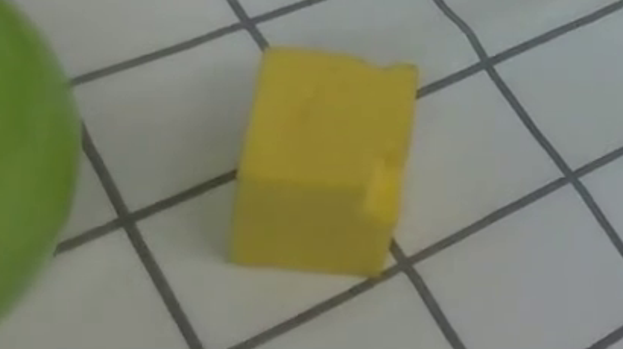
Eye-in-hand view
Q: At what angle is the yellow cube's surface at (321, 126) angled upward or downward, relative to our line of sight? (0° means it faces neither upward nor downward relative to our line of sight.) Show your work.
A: Normal (right, down, forward): x=0.09, y=-0.53, z=-0.84
Result: 34° upward
